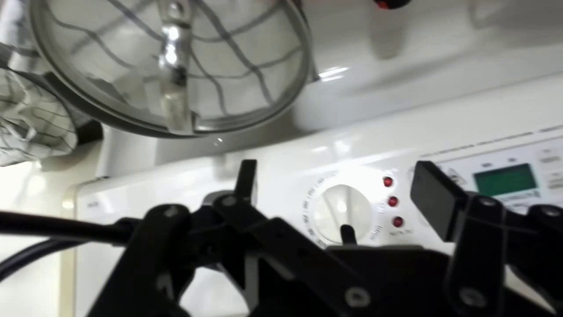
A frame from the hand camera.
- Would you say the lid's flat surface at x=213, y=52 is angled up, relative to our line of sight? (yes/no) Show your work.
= Normal (right, down, forward): x=0.09, y=0.86, z=-0.50
Result: No.
